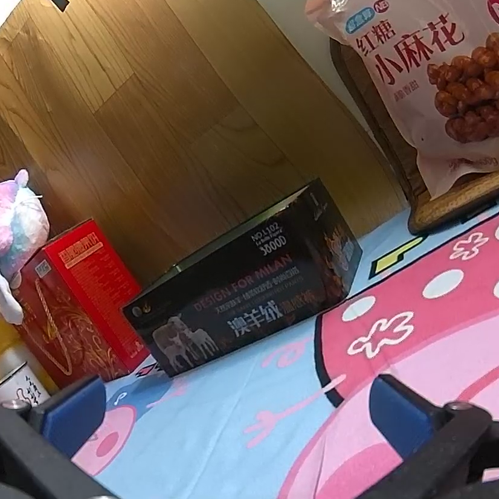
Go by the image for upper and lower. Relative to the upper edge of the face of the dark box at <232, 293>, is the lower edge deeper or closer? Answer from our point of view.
Deeper.
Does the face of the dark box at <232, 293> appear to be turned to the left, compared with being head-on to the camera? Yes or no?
Yes.
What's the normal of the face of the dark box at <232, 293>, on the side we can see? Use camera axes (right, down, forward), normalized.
(-0.34, 0.32, -0.88)
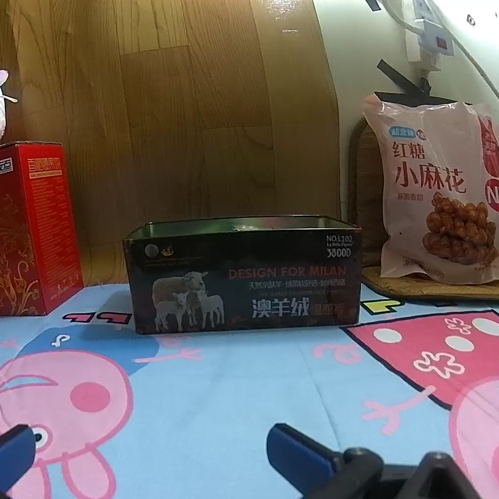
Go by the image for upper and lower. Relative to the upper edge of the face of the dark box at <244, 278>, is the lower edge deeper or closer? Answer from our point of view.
Deeper.
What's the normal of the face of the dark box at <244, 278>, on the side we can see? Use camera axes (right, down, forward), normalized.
(0.10, 0.17, -0.98)
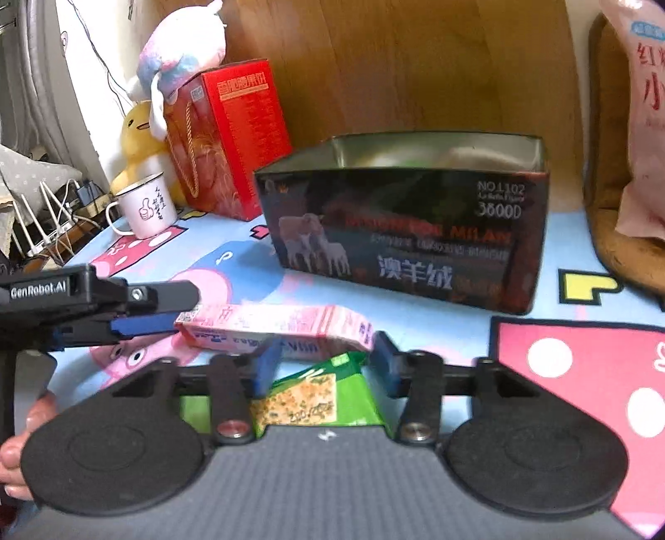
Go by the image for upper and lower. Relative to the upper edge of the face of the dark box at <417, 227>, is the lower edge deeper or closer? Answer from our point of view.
Deeper.
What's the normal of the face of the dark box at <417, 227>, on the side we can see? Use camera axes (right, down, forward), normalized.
(-0.54, 0.52, -0.66)
